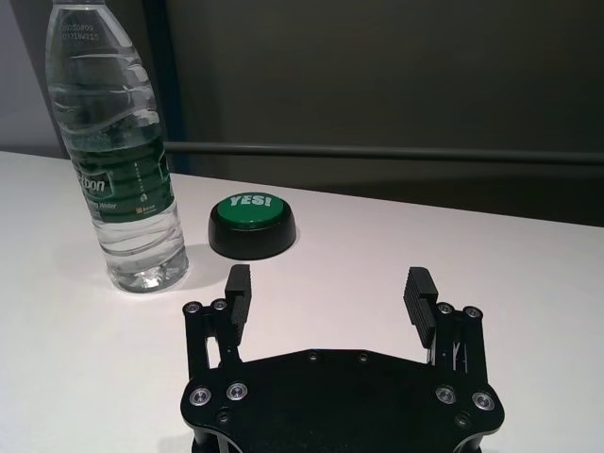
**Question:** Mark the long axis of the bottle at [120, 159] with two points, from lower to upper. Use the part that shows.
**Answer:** [158, 289] and [74, 0]

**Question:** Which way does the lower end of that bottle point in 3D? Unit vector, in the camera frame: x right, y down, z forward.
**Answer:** [0.03, 0.86, 0.51]

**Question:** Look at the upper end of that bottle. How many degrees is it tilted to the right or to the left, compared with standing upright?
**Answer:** 1° to the left

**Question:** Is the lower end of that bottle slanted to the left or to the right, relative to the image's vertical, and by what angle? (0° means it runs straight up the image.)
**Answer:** 16° to the right

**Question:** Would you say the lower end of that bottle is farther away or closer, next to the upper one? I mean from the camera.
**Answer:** farther away

